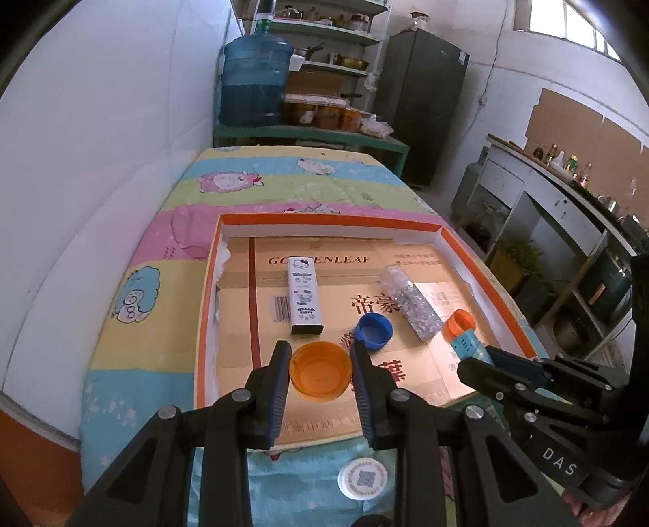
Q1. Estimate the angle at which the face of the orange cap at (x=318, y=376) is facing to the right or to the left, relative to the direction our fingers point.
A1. left by 2 degrees

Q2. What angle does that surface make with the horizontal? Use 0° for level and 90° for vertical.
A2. 20 degrees

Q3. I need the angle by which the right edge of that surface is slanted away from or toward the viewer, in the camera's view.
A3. toward by 1 degree

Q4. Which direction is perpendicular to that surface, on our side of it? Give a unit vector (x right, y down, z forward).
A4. (0.00, -0.55, -0.84)

